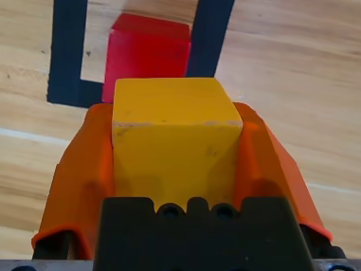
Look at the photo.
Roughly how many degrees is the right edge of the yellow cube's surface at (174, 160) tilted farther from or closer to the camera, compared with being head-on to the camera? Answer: Farther by 6°
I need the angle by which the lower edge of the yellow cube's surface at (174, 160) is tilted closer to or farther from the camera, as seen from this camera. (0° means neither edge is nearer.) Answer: Farther by 37°
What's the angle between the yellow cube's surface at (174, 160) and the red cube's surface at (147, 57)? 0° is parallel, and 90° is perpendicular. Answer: 6°
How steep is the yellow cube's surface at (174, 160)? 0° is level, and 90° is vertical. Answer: 6°
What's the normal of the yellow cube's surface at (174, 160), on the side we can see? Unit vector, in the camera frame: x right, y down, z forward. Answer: (0.09, 0.54, -0.84)
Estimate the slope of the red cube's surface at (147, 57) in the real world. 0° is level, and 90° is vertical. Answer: 0°
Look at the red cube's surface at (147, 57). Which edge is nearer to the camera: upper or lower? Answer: Upper
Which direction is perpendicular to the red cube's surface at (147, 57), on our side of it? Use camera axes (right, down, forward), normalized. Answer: (0.00, 0.51, -0.86)
